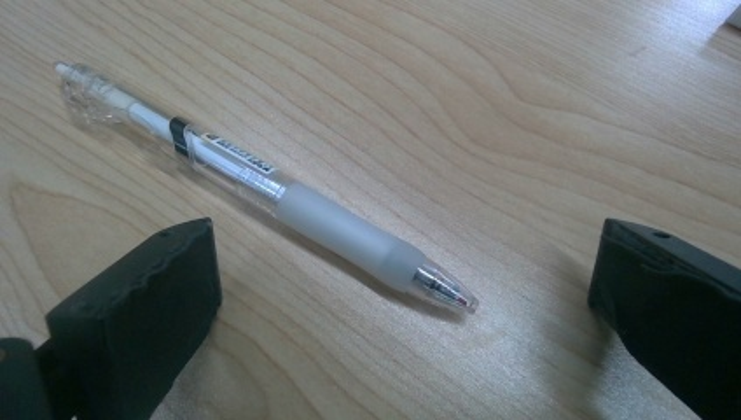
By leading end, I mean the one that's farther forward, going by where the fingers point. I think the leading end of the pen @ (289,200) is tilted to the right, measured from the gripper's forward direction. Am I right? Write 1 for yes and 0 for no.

0

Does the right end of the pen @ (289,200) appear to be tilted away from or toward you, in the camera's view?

Toward

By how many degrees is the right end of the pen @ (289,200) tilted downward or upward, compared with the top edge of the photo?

30° down

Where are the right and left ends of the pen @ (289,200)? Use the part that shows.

(475,308) and (55,65)

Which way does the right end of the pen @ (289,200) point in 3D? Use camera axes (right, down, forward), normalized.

[0.85, 0.47, -0.24]

